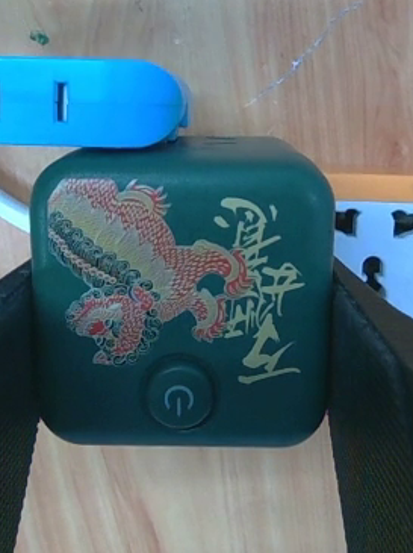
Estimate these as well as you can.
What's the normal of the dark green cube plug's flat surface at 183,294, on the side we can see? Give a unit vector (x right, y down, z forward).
x=-0.04, y=0.24, z=-0.97
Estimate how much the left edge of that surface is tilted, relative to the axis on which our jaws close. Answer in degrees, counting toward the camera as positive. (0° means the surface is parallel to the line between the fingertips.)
-1
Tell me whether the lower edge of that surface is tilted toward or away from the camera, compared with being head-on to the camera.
away
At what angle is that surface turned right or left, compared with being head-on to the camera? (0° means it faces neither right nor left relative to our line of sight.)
4 degrees left
